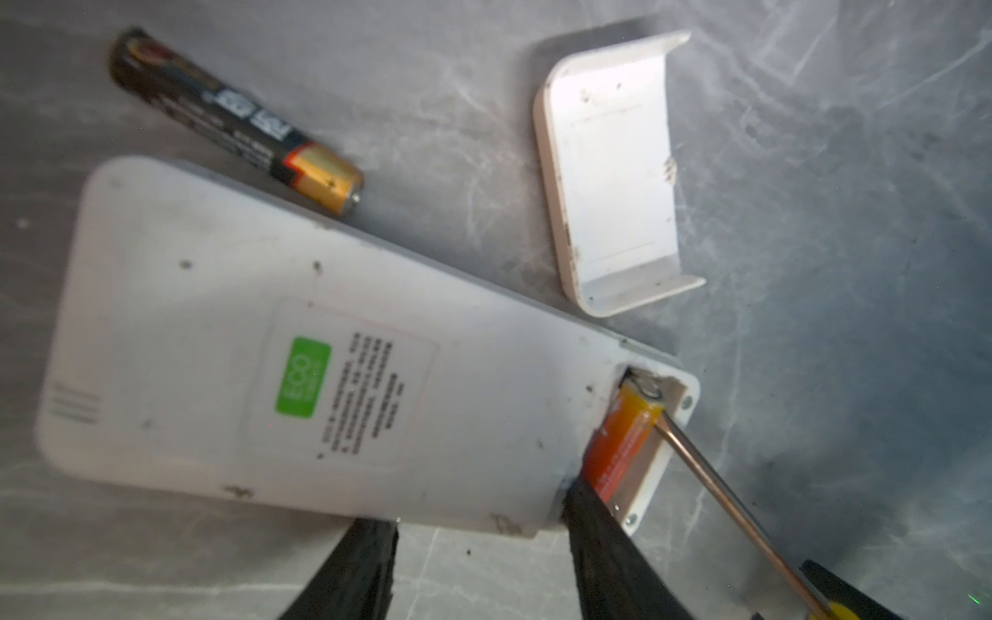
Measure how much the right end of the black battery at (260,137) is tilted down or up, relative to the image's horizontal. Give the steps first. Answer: Ends: right (360,199); left (112,46)
Result: down by 32°
